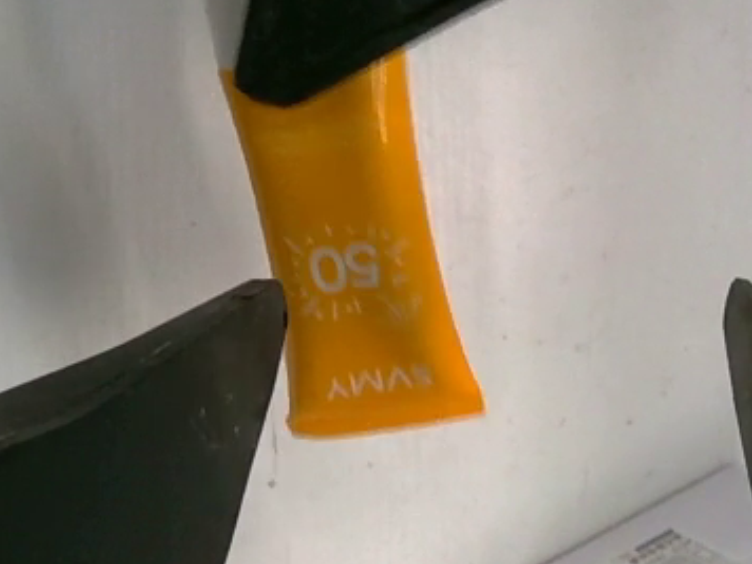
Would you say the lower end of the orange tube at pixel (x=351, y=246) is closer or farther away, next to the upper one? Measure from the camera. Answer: Farther away
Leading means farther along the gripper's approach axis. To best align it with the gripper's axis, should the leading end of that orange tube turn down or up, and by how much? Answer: Turn it down by 64°
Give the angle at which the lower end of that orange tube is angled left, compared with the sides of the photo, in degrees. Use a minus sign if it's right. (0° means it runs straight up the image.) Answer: -12
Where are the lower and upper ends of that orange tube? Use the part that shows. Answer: (x=391, y=438) and (x=312, y=55)
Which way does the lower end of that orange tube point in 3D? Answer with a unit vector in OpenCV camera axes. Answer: (0.18, 0.87, 0.47)
